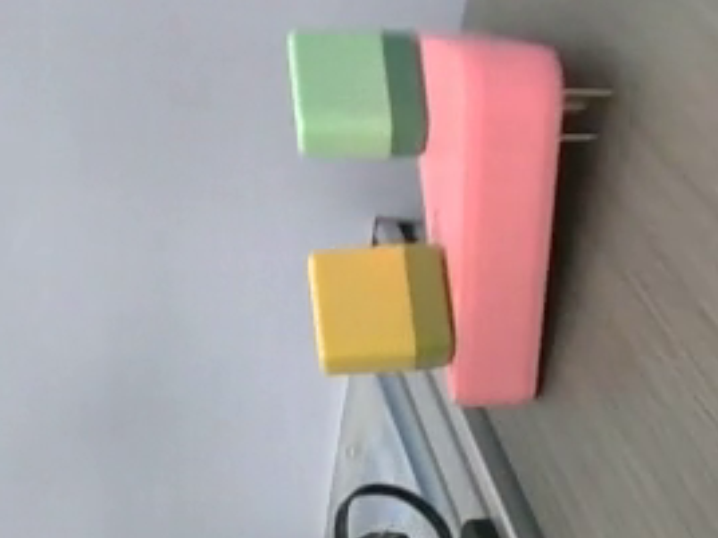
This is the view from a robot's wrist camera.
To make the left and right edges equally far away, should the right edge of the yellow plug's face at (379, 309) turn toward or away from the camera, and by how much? turn it 5 deg away from the camera
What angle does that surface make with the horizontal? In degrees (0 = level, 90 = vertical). 71 deg
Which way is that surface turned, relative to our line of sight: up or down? up
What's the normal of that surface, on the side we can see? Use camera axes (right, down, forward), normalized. (-0.10, -0.28, -0.96)
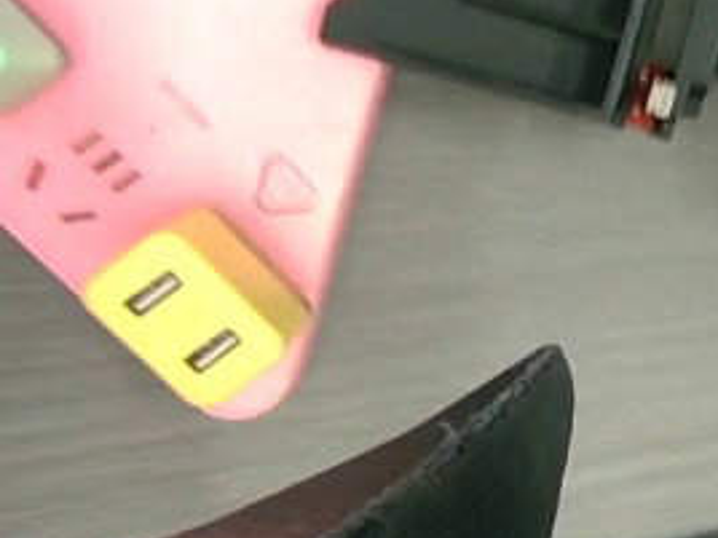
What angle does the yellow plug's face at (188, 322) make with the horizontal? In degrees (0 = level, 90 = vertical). 16 deg
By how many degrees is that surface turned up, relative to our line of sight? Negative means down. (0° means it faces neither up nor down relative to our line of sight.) -7
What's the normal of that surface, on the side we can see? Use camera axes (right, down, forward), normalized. (-0.17, 0.07, -0.98)
